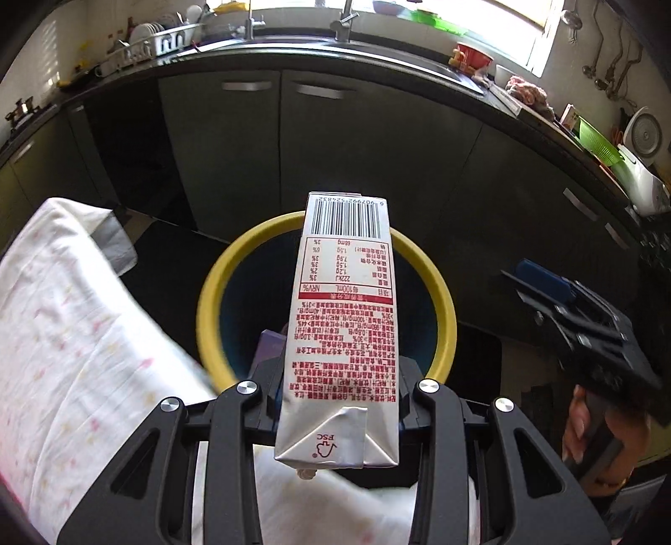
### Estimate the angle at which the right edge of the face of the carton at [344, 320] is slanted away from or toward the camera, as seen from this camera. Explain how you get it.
Normal (right, down, forward): x=0.08, y=-0.51, z=-0.86
Result: 7° away

